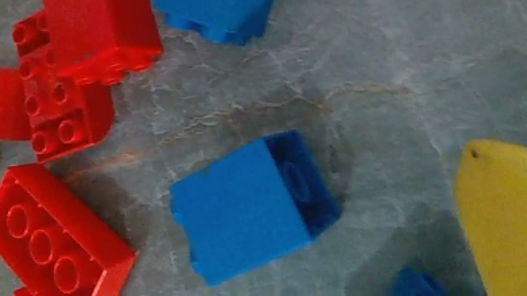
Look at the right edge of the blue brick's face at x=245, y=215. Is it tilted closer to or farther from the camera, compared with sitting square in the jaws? Closer
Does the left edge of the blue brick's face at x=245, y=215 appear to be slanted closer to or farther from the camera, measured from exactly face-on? Farther
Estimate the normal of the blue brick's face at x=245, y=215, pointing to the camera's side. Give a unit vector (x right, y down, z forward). x=-0.39, y=0.11, z=-0.91
